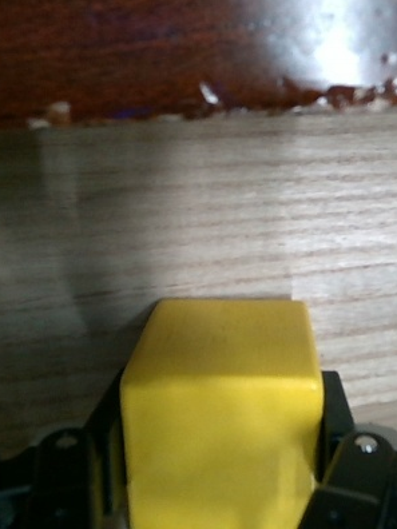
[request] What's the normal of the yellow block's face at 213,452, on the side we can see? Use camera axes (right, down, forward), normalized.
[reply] x=-0.08, y=0.29, z=-0.95
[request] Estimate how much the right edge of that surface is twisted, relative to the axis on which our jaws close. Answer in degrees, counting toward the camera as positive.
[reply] -2
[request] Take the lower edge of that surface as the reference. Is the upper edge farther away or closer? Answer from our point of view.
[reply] closer
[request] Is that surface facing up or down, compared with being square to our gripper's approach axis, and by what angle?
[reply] 5° down
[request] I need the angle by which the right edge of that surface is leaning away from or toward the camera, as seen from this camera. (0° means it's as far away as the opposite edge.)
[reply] 3° toward the camera
